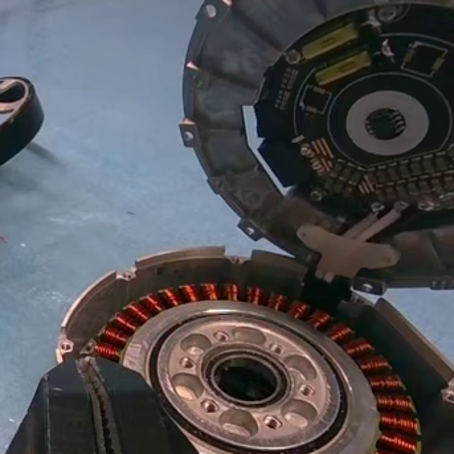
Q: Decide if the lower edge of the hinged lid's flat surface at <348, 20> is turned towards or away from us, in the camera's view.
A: Away.
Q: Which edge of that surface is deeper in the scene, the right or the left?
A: Left.
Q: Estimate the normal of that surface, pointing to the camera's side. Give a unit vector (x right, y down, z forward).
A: [-0.33, 0.63, -0.70]
